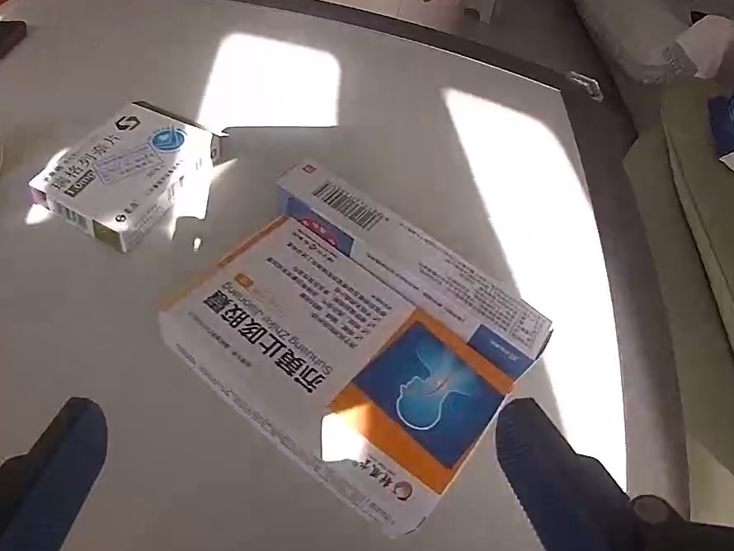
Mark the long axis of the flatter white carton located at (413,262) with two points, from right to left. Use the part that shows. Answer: (542,353) and (282,174)
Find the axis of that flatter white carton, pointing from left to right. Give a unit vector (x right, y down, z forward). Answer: [0.80, 0.57, -0.20]
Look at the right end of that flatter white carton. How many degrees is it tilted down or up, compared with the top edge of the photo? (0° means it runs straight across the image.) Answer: Down by 35 degrees.
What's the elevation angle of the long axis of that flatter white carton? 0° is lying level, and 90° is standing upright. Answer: 1 degree.
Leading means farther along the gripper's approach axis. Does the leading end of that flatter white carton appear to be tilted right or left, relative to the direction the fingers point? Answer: Left.
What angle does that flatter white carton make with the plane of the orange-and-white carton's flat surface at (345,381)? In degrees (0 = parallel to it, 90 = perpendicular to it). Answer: 2 degrees.
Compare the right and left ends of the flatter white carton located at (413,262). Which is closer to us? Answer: The right end.
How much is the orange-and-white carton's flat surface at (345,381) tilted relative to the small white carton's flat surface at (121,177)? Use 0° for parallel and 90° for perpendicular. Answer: 4 degrees.
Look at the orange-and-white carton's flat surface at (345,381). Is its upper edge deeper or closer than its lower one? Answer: Deeper.
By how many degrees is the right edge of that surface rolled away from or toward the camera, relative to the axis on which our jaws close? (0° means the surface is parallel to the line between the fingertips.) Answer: Away from the camera by 3 degrees.
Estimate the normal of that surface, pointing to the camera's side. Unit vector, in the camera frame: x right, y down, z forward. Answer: [0.16, -0.58, -0.80]
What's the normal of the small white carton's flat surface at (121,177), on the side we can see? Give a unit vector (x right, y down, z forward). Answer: [0.22, -0.59, -0.78]
